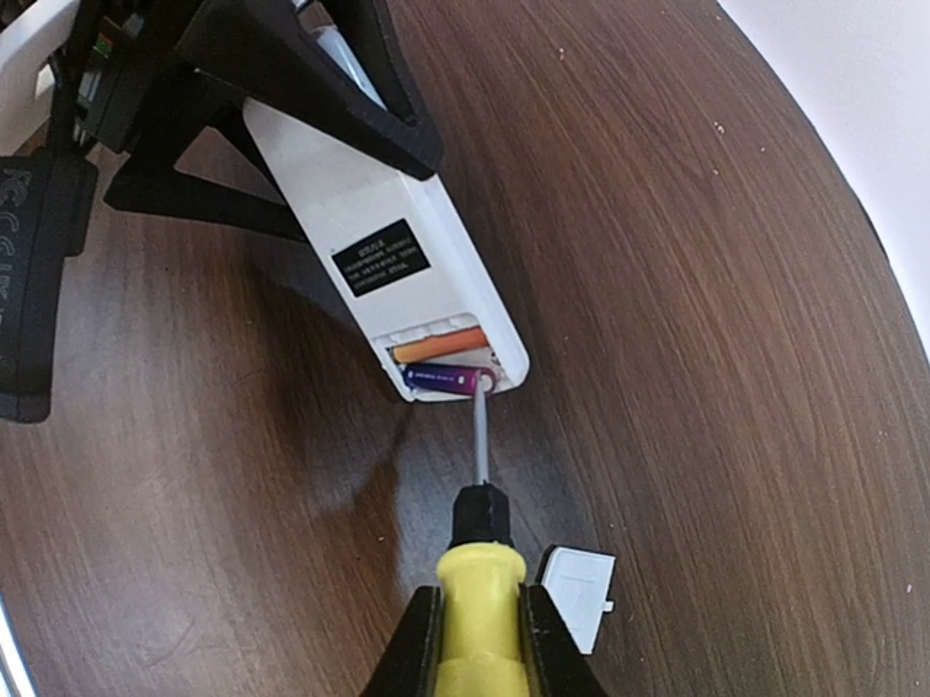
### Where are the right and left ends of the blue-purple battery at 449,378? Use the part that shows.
495,381 and 402,376

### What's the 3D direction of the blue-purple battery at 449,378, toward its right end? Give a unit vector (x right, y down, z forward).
[0.81, 0.01, -0.59]

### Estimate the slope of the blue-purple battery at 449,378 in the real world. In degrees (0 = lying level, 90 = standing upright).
47°

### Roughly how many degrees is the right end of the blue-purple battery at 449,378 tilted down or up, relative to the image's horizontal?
3° down

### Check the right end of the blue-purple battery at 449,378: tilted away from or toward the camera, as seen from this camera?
Toward

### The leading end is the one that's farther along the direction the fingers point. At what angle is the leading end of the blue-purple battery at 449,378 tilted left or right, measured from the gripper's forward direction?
57° left

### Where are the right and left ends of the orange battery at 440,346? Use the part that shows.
486,335 and 394,357

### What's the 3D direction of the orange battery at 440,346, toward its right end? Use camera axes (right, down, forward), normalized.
[0.79, -0.17, -0.58]

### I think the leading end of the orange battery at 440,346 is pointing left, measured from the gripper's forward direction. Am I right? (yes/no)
Yes

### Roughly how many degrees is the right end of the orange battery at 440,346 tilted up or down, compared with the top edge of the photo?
13° up

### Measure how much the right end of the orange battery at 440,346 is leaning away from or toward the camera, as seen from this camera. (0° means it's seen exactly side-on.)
39° toward

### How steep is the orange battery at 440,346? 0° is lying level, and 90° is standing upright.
51°

